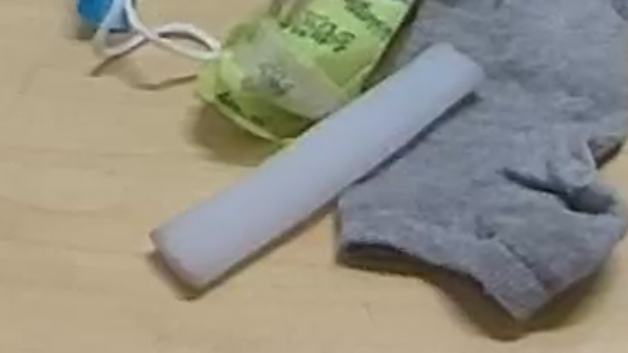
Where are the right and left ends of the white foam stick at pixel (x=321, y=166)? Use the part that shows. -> (x=468, y=54) and (x=169, y=269)
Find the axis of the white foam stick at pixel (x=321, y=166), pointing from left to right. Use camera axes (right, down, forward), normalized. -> (0.75, -0.57, 0.35)
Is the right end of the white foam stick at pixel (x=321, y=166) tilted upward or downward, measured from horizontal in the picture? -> up
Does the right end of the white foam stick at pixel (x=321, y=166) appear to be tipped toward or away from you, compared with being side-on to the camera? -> away
